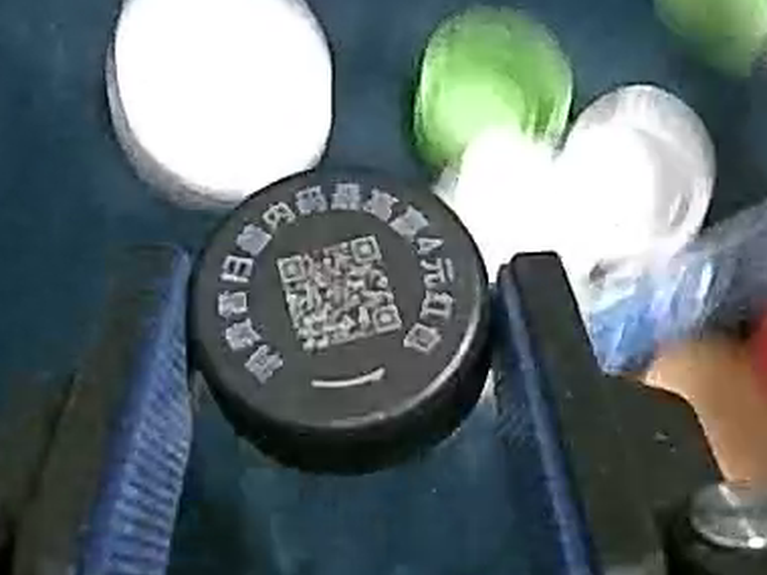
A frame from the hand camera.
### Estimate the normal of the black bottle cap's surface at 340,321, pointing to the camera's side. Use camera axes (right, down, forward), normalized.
[0.00, -0.49, -0.87]

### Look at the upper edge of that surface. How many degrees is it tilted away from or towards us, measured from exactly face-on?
Away from us by 28°

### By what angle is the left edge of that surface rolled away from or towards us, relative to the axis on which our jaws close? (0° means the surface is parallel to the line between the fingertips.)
Away from us by 2°

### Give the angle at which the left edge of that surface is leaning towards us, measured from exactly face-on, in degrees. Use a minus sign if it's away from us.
-2

